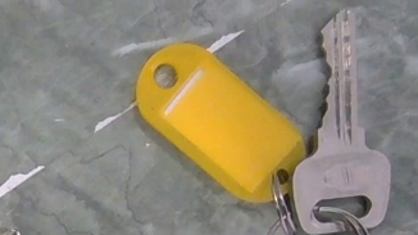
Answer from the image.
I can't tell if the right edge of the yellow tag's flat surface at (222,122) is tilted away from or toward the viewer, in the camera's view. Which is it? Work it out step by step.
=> Normal (right, down, forward): [0.28, -0.16, -0.95]
Result: away from the viewer
